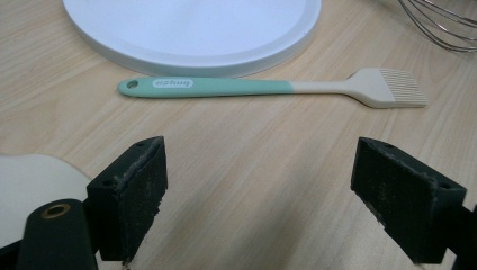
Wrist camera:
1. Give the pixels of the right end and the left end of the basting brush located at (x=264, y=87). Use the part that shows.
(x=430, y=87) and (x=117, y=88)
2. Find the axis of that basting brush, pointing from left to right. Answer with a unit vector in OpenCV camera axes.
(0.99, -0.03, 0.12)
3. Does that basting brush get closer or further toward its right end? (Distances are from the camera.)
Further
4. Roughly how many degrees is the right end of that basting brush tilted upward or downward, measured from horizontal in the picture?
0 deg
